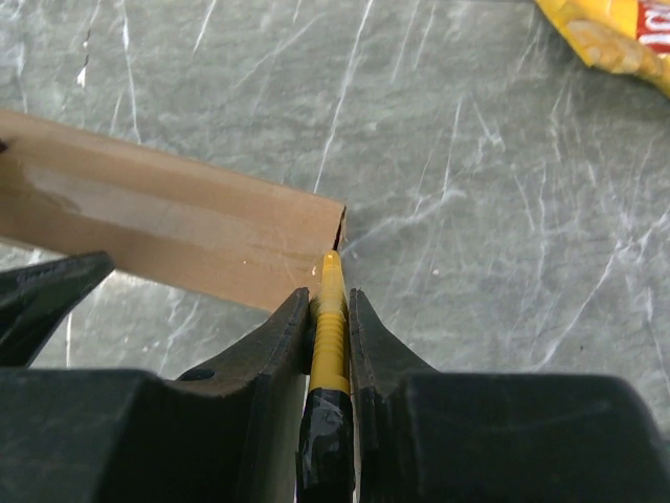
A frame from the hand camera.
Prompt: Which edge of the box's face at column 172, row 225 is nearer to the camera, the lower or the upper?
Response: lower

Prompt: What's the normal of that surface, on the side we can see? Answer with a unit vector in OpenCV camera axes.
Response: (0.04, -0.12, -0.99)

